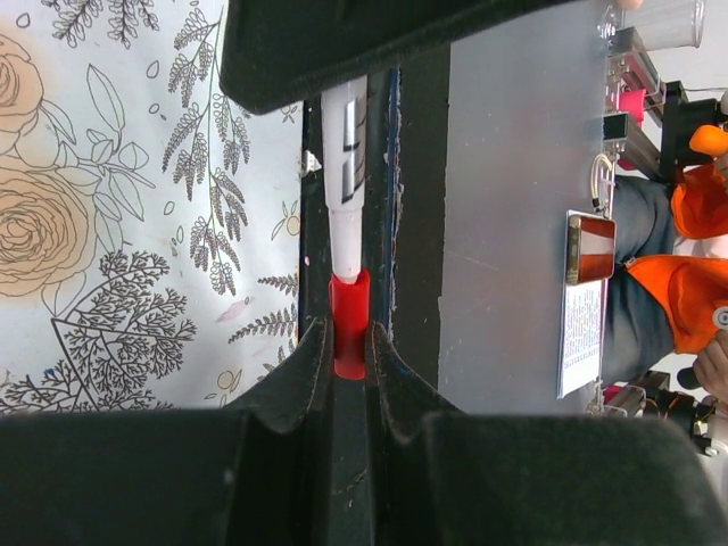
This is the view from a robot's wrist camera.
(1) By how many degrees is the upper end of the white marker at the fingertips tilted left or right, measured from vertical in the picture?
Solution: left by 2°
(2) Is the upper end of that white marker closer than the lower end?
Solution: yes
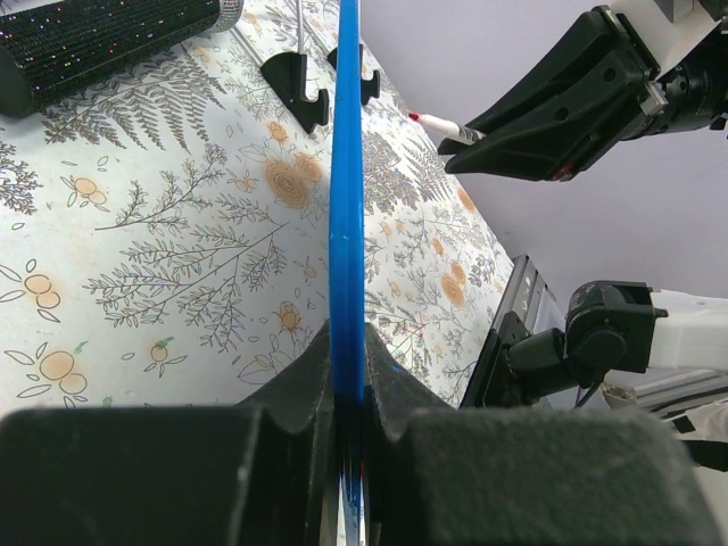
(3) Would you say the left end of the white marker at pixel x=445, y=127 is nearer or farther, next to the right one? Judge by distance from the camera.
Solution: nearer
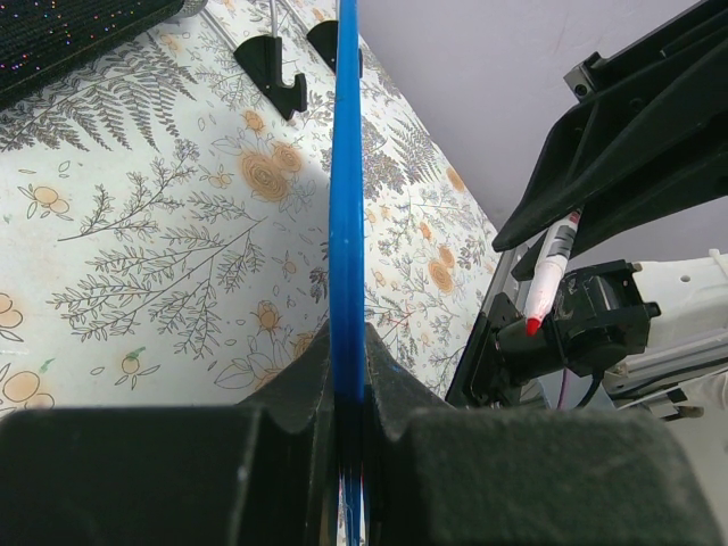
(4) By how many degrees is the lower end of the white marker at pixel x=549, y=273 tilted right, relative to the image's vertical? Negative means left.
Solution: -18
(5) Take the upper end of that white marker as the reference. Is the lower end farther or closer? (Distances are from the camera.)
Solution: closer
